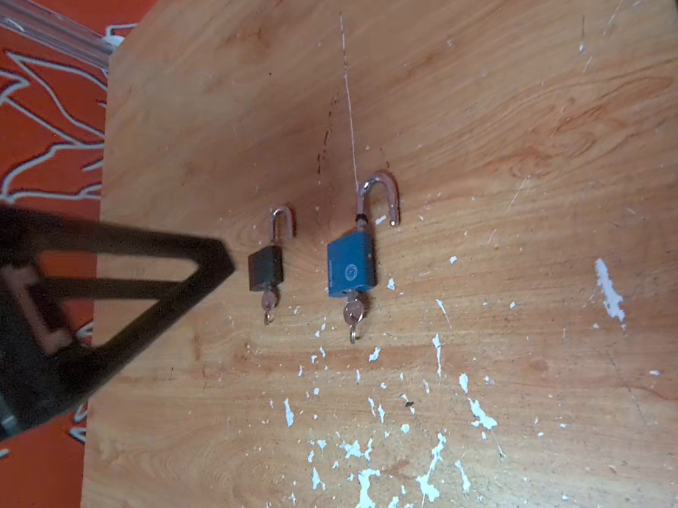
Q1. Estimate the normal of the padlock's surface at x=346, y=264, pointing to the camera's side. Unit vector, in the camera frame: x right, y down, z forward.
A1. (-0.71, -0.22, -0.67)

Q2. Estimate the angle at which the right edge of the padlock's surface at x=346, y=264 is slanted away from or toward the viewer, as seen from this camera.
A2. Toward by 46°.

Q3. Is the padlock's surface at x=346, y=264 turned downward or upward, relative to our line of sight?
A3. Up.

